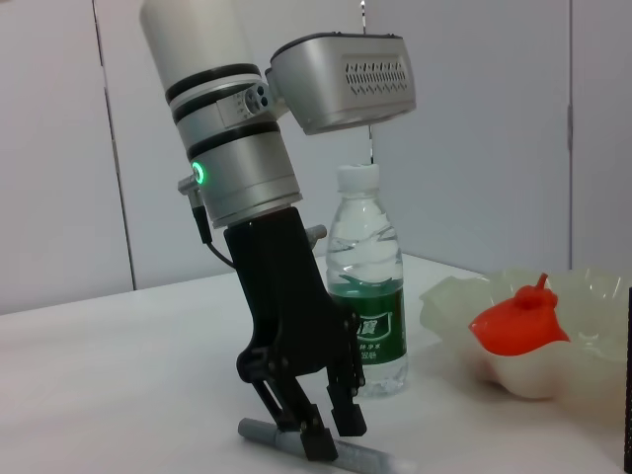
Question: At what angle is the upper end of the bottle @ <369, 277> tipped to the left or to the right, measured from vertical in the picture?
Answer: 10 degrees to the left

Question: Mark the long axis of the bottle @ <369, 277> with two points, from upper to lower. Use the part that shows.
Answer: <349, 165> and <390, 394>

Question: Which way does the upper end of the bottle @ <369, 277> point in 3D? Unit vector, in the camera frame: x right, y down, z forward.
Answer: (-0.18, -0.98, -0.05)

